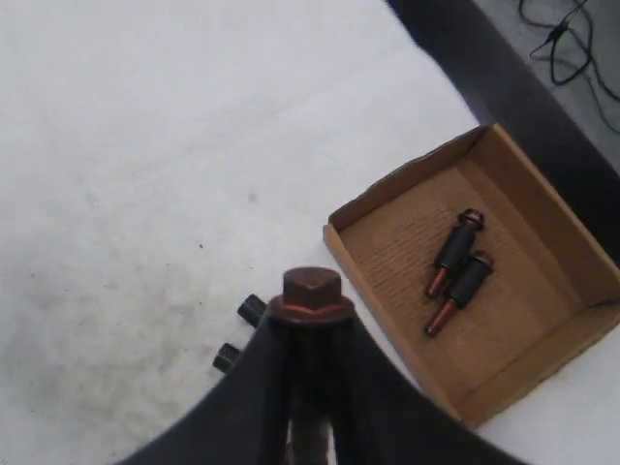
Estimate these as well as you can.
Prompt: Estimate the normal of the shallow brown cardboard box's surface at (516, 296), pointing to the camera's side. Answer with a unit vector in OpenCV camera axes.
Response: x=0.05, y=-0.23, z=-0.97

